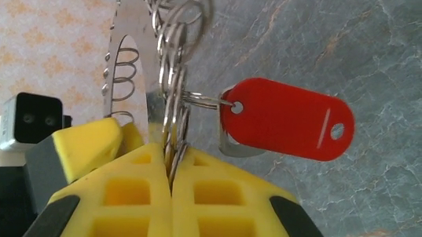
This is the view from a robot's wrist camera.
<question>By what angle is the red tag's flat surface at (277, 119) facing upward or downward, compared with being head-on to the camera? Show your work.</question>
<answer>Normal (right, down, forward): x=0.21, y=0.14, z=-0.97
Result: 8° downward</answer>
